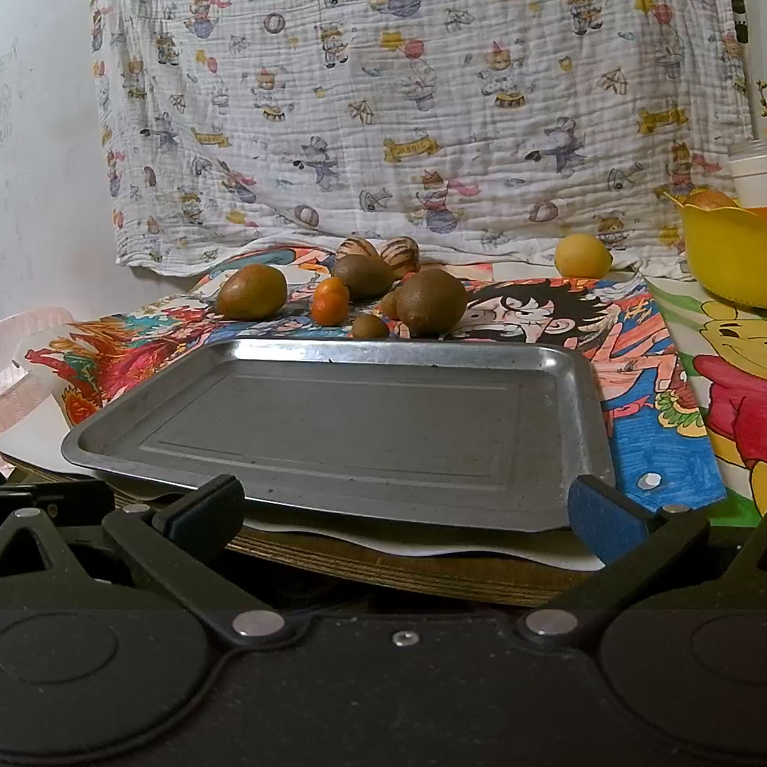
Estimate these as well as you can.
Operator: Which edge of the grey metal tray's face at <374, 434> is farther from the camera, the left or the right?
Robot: the left edge
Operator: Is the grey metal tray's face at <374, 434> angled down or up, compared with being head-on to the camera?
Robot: up
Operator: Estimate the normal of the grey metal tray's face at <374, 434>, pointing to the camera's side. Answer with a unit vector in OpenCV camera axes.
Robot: (-0.09, -0.90, -0.42)
